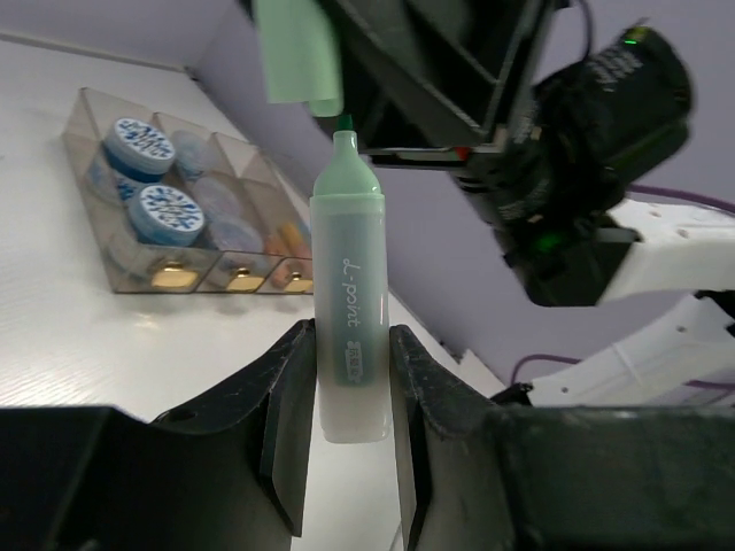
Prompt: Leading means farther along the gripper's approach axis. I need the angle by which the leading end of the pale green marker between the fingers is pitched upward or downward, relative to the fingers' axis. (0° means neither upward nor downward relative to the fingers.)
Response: 41° up

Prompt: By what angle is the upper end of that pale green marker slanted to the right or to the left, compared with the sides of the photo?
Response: 2° left

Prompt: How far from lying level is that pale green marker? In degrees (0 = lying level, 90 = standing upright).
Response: 38°

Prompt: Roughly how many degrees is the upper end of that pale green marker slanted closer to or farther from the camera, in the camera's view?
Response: 2° closer

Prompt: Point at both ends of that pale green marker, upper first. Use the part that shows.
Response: x=344, y=116 and x=355, y=442

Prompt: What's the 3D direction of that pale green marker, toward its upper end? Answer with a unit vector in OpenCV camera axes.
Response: (-0.03, -1.00, -0.02)

